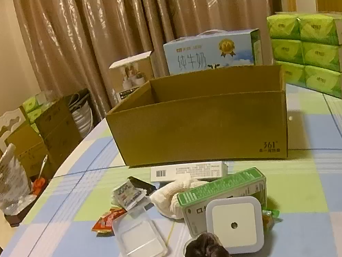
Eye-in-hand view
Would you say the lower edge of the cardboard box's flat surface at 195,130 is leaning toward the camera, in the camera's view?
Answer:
no
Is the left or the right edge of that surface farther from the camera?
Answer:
left
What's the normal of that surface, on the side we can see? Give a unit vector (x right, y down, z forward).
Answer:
(-0.32, 0.47, -0.82)
